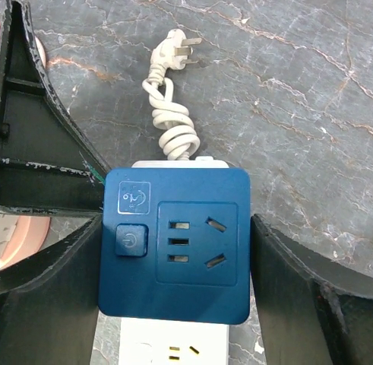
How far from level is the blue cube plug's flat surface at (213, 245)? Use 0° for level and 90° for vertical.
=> 5 deg.
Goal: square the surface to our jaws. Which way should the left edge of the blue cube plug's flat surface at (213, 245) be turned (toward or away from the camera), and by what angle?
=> Turn it toward the camera by 6 deg.
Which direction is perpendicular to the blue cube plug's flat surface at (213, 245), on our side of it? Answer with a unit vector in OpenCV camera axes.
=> x=-0.10, y=-0.16, z=-0.98
